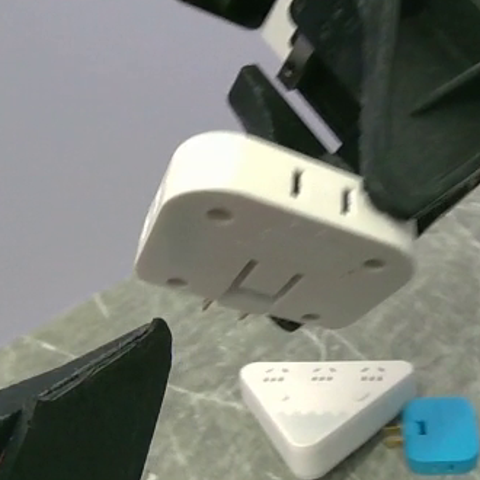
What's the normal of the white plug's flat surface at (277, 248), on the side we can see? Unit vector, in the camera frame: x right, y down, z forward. x=-0.13, y=0.83, z=-0.54
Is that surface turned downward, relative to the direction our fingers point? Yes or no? Yes.
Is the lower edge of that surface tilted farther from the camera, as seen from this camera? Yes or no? Yes.
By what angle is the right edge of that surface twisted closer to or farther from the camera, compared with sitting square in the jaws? 1° closer to the camera.
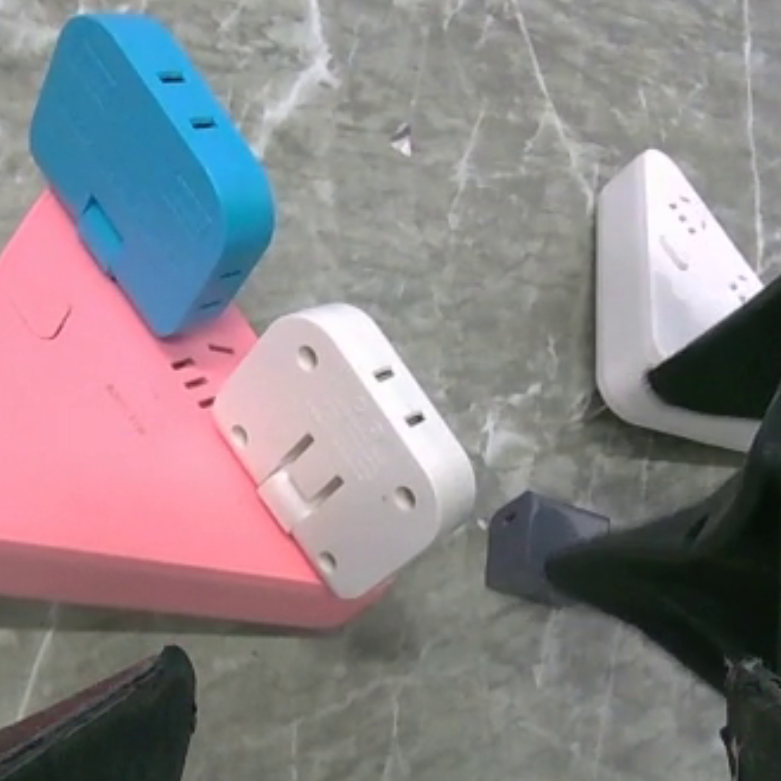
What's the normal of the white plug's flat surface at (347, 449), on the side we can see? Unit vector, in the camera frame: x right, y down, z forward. x=-0.61, y=0.25, z=-0.75
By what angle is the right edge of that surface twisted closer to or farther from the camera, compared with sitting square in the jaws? 31° closer to the camera.
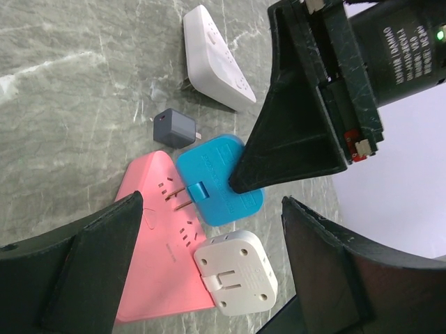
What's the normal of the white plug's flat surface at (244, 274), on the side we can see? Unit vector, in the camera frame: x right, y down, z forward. x=-0.33, y=0.20, z=-0.92
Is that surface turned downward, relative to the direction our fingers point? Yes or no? No.
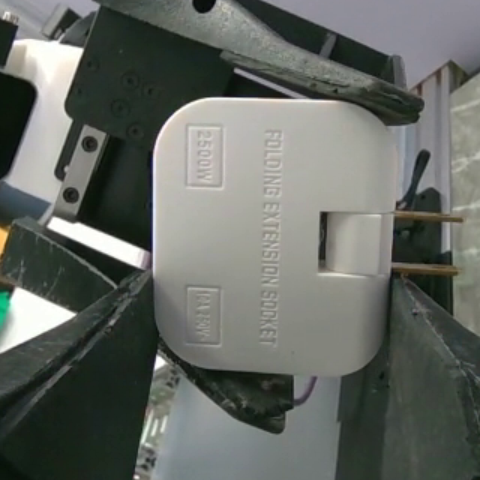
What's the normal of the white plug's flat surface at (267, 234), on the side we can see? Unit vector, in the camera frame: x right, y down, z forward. x=-0.15, y=0.13, z=-0.98
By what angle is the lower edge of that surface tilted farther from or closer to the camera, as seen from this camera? 7° farther from the camera.
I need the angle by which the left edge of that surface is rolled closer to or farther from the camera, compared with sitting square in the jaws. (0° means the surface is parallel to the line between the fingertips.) 3° farther from the camera.
